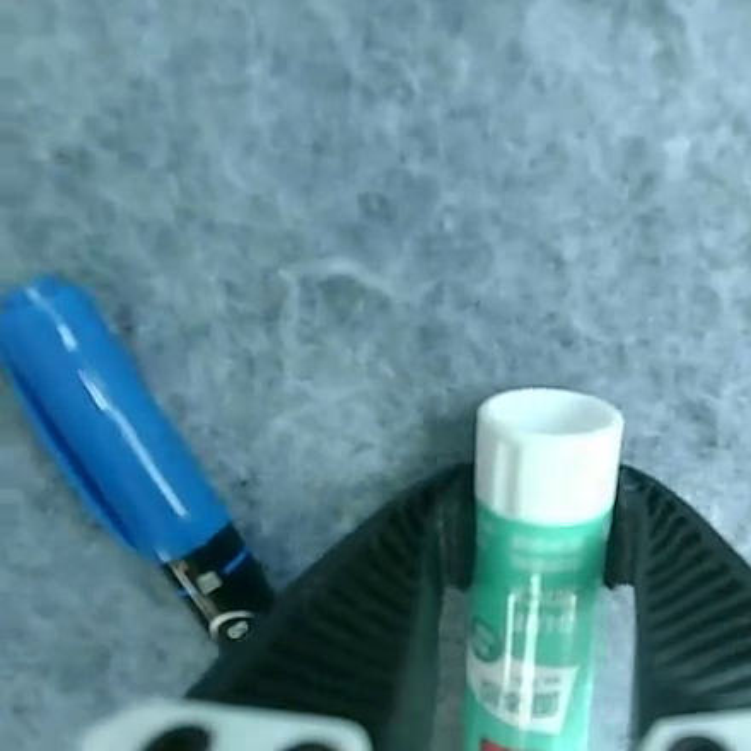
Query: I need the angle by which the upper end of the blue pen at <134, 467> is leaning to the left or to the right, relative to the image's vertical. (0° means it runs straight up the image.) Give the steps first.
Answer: Ends: upper <10, 291>; lower <251, 630>
Result: Left by 35 degrees.
